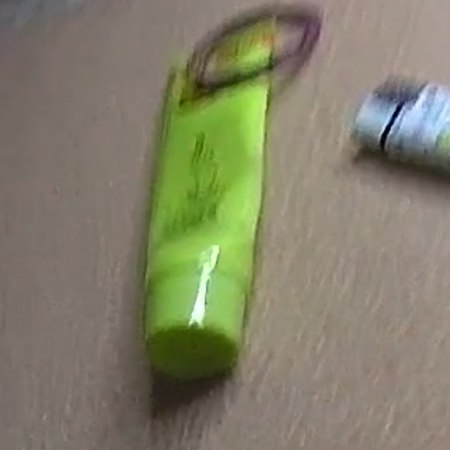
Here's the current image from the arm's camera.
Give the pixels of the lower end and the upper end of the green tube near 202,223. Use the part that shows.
195,378 and 214,68
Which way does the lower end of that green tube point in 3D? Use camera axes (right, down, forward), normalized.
x=-0.02, y=0.67, z=-0.74
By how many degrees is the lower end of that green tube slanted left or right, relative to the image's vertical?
left by 4 degrees
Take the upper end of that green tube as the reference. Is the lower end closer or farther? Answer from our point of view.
closer
